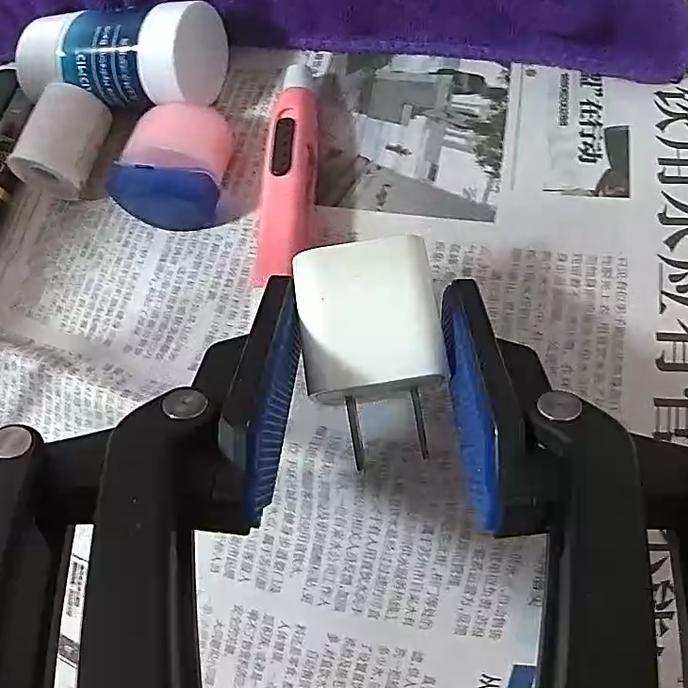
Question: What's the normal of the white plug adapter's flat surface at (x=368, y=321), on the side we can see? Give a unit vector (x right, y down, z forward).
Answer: [-0.15, -0.16, -0.97]

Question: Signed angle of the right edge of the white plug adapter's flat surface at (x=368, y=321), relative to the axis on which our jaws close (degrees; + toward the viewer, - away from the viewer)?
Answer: 6

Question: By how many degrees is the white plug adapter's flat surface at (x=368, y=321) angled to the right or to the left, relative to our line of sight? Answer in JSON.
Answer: {"direction": "left", "degrees": 7}

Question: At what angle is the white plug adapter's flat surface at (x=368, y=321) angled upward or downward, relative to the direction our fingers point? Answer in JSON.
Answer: {"direction": "up", "degrees": 44}

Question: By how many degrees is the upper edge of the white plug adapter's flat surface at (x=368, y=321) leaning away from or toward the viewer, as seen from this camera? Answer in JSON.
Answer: {"direction": "away", "degrees": 12}

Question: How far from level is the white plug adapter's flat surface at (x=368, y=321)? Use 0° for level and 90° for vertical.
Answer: 5 degrees

